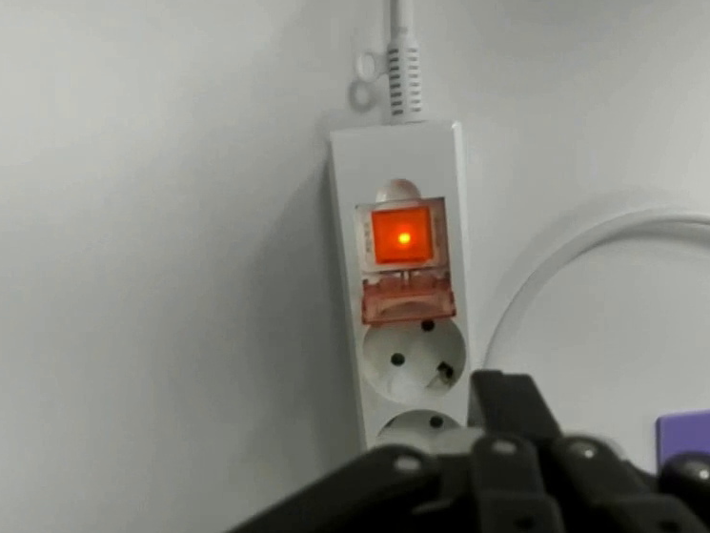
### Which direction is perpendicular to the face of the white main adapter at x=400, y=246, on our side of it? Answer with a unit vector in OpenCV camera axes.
(-0.12, 0.18, -0.97)

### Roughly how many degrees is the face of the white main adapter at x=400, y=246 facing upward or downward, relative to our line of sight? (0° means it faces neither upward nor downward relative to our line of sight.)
9 degrees down

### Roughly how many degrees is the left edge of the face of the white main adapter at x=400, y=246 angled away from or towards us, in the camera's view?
4 degrees away

